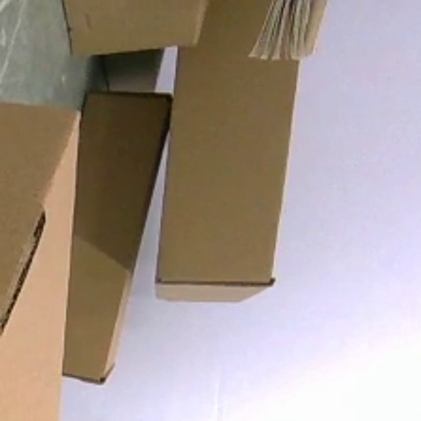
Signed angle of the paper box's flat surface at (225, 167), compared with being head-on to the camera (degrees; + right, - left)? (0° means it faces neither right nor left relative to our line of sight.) -1
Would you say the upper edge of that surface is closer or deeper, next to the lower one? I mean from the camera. Deeper
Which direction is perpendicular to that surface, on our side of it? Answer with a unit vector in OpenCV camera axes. [-0.04, -0.14, -0.99]
